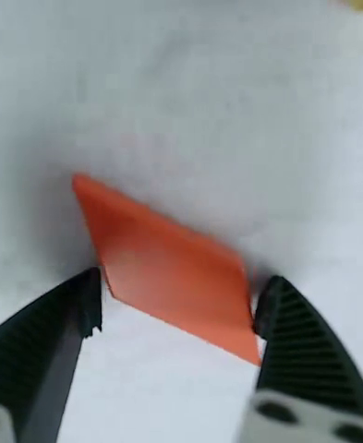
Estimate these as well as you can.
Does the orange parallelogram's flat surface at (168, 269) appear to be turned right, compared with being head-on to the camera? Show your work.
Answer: Normal (right, down, forward): [0.15, 0.47, -0.87]
Result: yes
